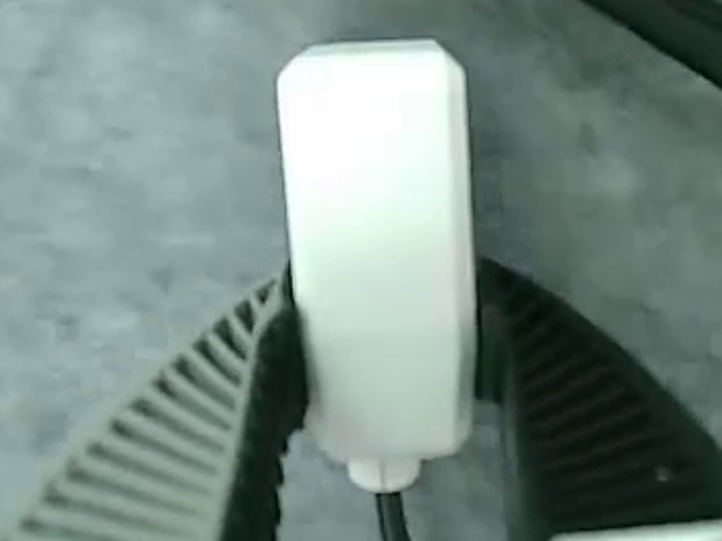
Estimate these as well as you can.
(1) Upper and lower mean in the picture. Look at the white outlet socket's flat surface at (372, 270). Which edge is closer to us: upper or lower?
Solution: Upper
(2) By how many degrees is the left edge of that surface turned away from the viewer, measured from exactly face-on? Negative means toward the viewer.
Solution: 4
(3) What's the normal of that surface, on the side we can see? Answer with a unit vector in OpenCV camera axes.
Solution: (-0.07, 0.35, -0.93)
